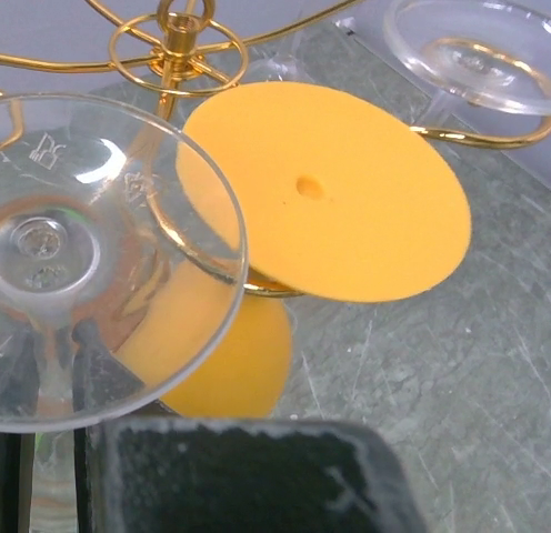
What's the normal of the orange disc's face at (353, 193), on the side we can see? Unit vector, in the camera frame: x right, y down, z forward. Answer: [0.33, -0.52, -0.79]
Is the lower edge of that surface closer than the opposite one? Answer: Yes
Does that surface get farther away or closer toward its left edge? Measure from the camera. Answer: Closer
